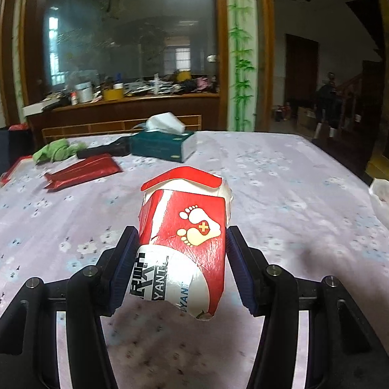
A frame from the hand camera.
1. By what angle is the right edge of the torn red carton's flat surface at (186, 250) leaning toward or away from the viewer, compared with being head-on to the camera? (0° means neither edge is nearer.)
away by 8 degrees
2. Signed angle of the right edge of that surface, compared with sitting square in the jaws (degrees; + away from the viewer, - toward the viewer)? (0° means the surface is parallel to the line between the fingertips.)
6
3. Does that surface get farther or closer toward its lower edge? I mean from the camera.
closer
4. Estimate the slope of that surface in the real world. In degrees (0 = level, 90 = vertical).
30 degrees
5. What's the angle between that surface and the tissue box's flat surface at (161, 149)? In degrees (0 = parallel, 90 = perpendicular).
62 degrees
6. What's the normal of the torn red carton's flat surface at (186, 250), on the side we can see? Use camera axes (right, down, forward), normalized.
[0.17, -0.43, -0.89]
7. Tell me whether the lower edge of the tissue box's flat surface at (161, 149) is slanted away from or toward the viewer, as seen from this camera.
away
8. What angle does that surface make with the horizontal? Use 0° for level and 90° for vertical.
85 degrees
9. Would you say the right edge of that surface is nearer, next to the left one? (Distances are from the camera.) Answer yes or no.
yes
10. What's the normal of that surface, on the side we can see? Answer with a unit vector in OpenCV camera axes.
[-0.35, 0.46, -0.82]
